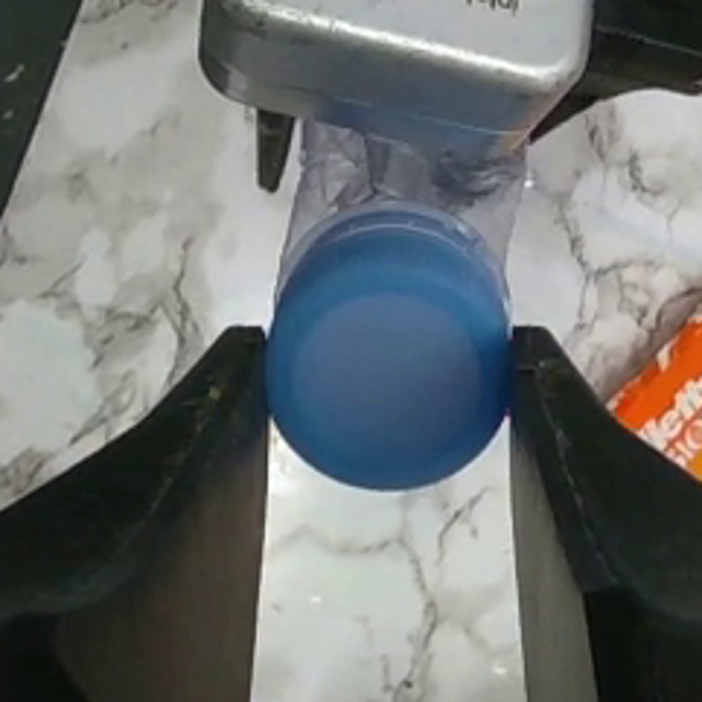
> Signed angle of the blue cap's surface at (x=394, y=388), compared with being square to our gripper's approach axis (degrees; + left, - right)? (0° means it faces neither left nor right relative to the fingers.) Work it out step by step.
Normal (right, down, forward): x=0.02, y=0.37, z=-0.93
Fingers: x=0.04, y=-0.84, z=0.54
Result: -6
